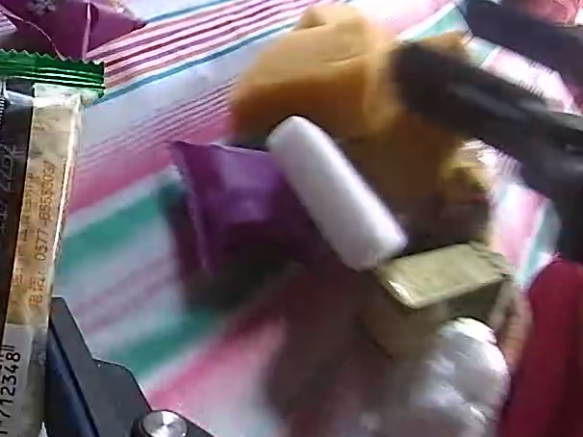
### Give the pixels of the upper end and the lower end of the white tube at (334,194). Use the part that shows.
(278,125) and (386,265)

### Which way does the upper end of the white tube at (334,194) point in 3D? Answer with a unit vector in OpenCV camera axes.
[-0.64, -0.77, 0.06]

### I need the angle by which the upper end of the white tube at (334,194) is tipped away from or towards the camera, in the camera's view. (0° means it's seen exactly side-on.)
away by 3°

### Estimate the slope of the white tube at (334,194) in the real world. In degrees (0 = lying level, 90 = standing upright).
5°

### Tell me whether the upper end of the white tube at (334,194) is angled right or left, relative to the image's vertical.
left

